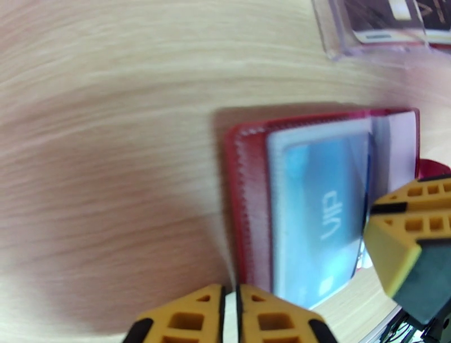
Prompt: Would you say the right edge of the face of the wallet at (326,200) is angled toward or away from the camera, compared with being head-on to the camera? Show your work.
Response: Normal (right, down, forward): (0.40, 0.19, -0.90)
Result: Away from the camera.

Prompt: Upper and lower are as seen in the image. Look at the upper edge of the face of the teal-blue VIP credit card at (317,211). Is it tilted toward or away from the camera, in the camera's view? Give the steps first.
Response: Normal (right, down, forward): (0.38, 0.20, -0.90)
Result: Toward the camera.

